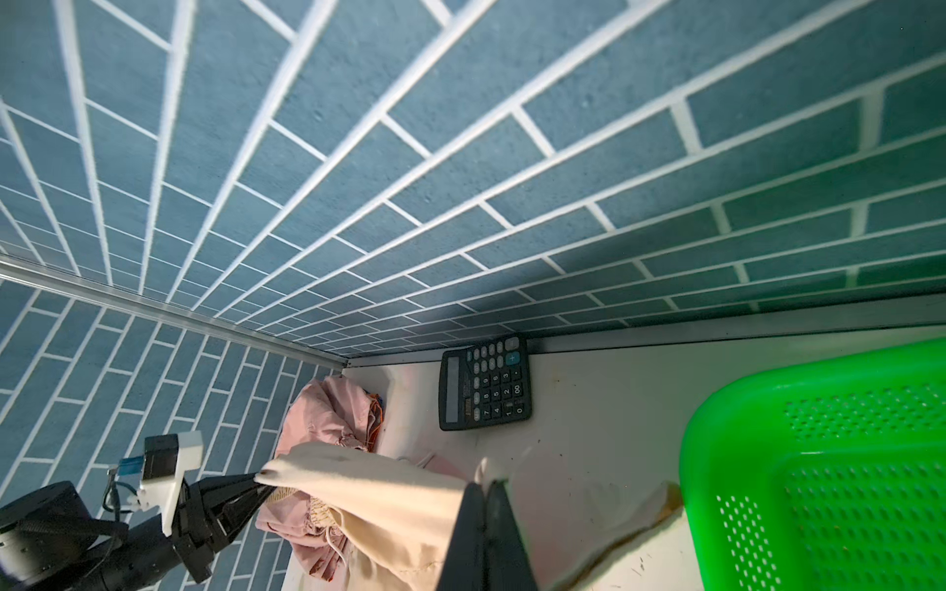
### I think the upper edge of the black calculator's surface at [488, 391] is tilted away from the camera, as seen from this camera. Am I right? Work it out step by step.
Normal (right, down, forward): (-0.58, -0.39, -0.71)
Result: yes

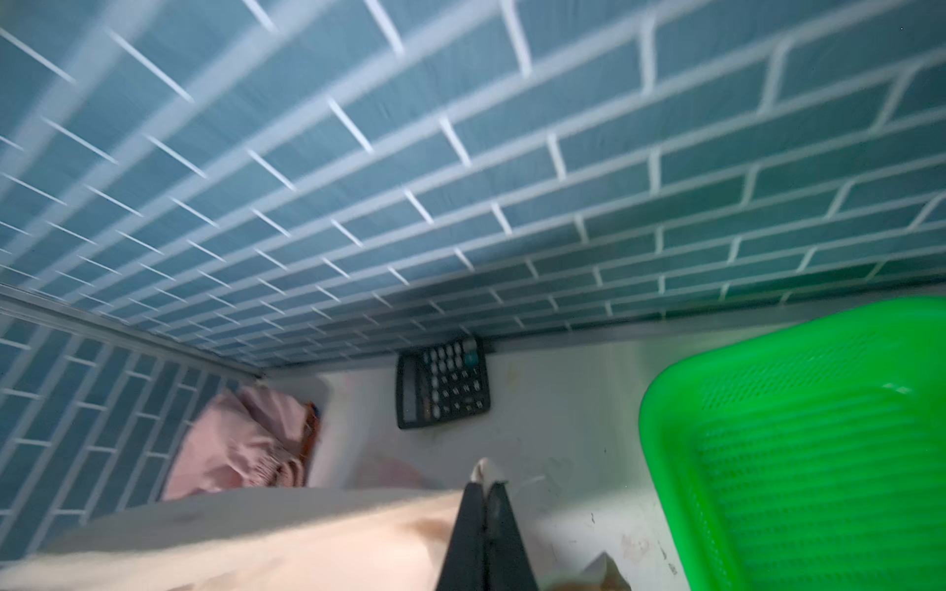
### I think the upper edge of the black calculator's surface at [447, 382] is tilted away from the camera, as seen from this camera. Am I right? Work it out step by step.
Normal (right, down, forward): (-0.34, -0.46, -0.82)
Result: yes

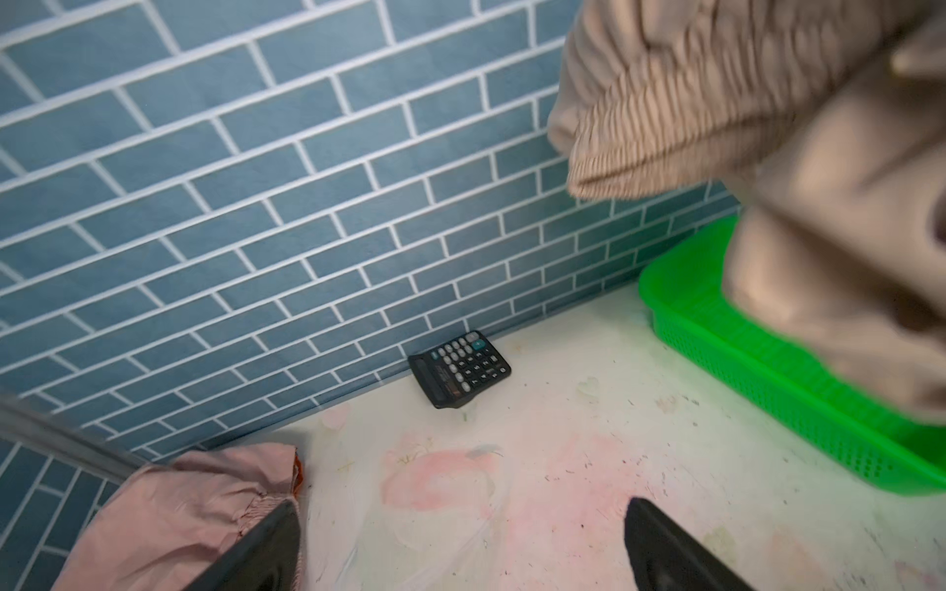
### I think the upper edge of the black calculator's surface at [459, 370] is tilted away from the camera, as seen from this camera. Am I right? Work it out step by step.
Normal (right, down, forward): (-0.08, -0.72, -0.69)
Result: yes

